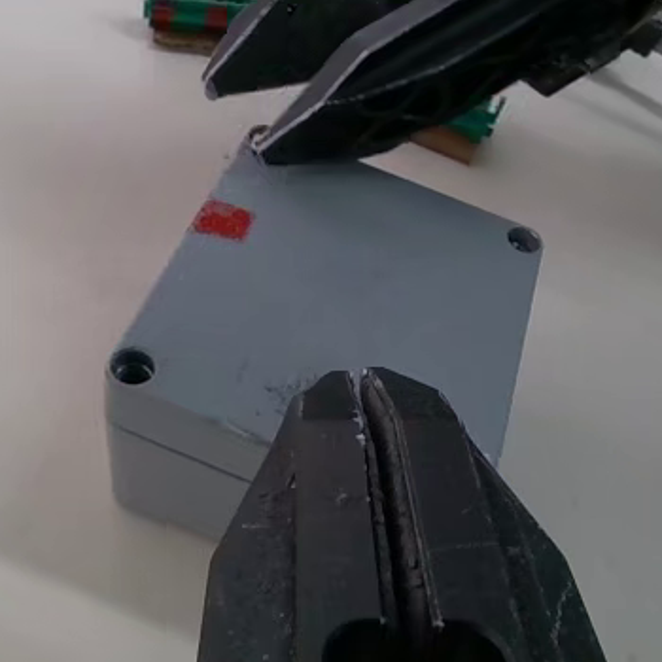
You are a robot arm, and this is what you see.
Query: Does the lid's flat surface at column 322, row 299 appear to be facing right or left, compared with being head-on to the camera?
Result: Right.
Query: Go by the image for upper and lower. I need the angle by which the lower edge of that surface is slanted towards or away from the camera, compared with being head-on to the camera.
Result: 34° towards.
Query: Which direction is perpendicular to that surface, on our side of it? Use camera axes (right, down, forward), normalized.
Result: (0.21, -0.51, -0.83)
